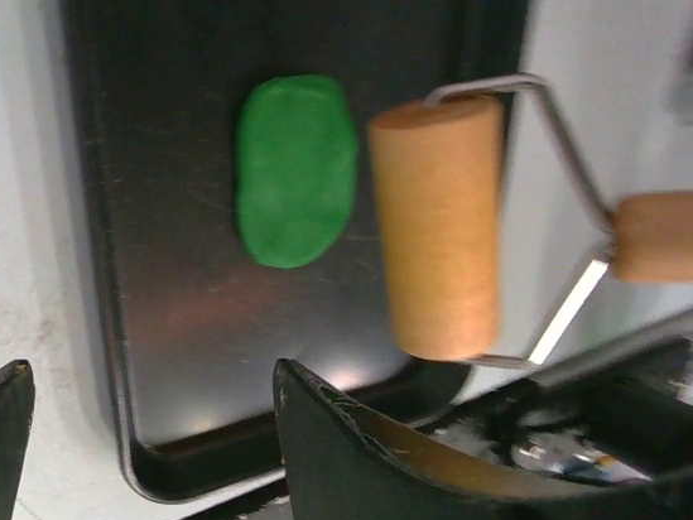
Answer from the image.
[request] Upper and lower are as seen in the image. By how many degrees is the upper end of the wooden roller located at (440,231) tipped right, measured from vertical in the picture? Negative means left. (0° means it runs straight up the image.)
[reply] -4
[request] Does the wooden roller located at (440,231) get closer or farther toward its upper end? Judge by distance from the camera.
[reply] closer
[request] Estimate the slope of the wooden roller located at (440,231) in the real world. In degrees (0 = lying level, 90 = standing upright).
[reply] 3°
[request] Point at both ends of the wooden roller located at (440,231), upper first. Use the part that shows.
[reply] (430,99) and (450,360)
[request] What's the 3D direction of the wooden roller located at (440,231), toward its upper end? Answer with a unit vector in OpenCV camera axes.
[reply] (-0.14, -0.91, -0.38)
